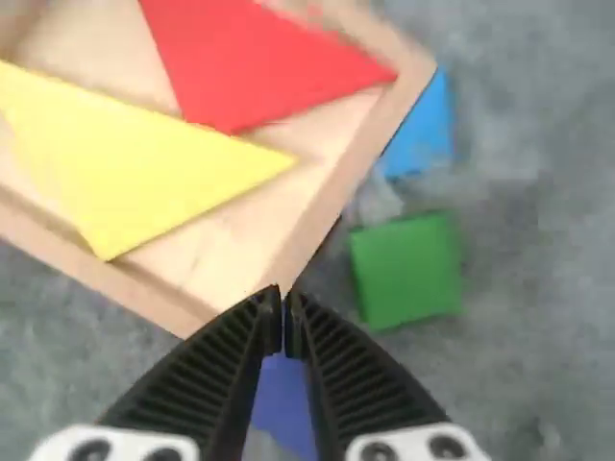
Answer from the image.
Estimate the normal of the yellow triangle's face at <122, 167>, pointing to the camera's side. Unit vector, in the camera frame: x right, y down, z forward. (0.10, 0.16, -0.98)
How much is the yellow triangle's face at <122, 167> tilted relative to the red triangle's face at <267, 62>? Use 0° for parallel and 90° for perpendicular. 4°
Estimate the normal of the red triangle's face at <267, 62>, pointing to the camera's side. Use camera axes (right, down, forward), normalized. (0.13, 0.11, -0.99)
